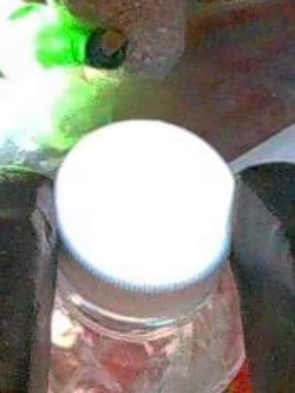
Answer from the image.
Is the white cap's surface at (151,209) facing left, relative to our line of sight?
no
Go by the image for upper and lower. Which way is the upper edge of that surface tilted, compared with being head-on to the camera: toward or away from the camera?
away
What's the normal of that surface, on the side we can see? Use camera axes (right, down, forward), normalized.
[0.13, -0.38, -0.91]
